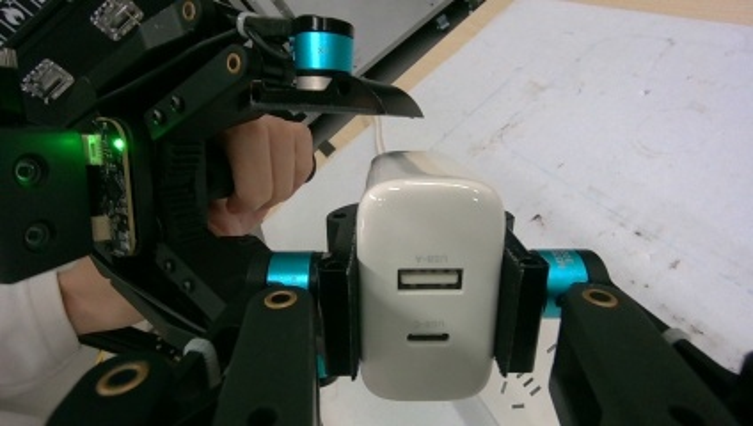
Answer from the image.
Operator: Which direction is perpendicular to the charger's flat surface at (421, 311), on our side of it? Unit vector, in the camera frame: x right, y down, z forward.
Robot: (0.01, 0.24, -0.97)
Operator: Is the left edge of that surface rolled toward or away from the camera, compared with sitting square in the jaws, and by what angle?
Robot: 0°.
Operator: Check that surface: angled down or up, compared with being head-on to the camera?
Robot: Down.
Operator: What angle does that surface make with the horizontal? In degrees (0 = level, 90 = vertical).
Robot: 60°.
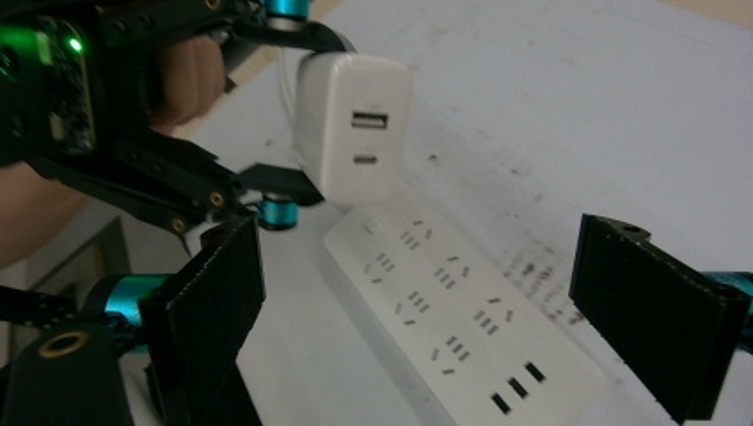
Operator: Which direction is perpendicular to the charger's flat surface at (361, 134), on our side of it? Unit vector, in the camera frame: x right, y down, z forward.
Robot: (0.27, 0.38, -0.88)
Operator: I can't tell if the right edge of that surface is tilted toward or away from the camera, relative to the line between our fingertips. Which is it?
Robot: Away.
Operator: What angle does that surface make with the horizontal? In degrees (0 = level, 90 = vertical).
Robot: 63°.
